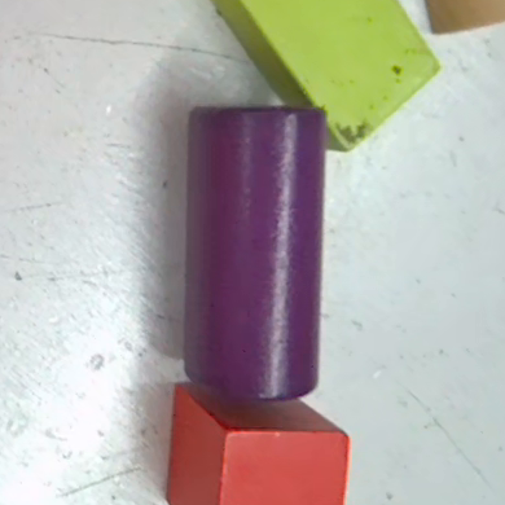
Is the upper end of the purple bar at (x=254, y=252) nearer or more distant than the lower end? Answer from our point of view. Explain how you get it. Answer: Ends: upper (x=258, y=107); lower (x=249, y=399)
Axis, lower to upper (right, down, forward): (0.05, -0.99, -0.16)
Result: Nearer.
